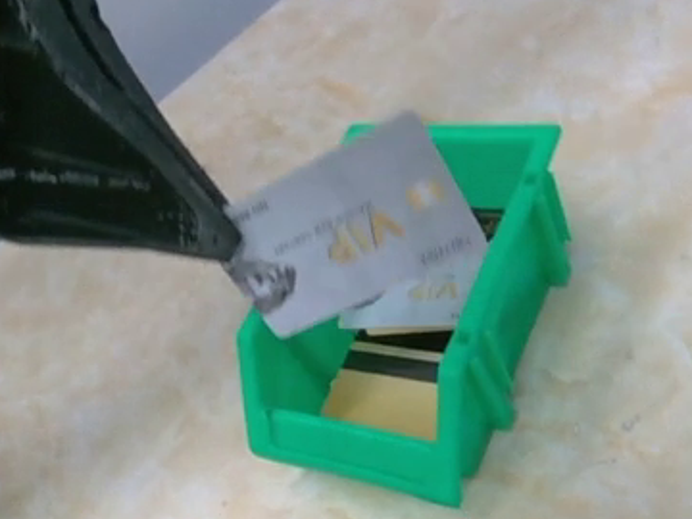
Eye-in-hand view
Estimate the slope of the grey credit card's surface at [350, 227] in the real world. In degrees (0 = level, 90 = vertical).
68 deg
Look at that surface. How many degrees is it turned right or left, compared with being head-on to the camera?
7 deg left
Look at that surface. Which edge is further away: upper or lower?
Lower
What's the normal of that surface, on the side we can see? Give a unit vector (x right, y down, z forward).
x=-0.11, y=0.43, z=-0.90
